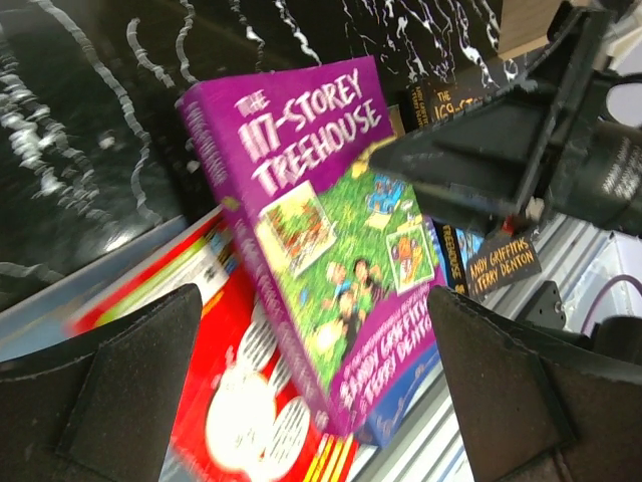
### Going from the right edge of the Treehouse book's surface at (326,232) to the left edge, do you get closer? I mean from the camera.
Yes

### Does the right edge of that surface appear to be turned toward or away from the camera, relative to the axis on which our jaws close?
Away from the camera

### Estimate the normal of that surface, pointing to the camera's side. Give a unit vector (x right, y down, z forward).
x=0.66, y=-0.11, z=-0.74

